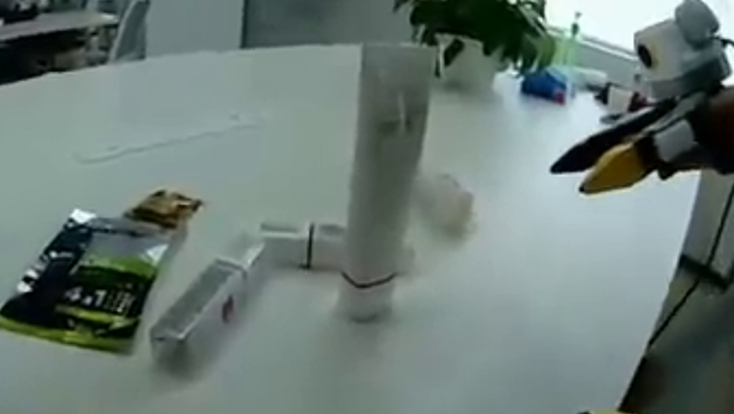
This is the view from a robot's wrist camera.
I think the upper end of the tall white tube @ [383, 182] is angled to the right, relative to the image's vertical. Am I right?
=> Yes
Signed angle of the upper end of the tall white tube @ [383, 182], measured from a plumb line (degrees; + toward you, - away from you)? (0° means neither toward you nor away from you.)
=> -3
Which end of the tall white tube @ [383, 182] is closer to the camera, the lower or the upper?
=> Upper
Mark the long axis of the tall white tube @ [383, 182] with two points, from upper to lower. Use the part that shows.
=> [404, 44] and [358, 320]
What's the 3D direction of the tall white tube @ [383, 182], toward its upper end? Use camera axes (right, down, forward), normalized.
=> x=0.14, y=-0.90, z=-0.42
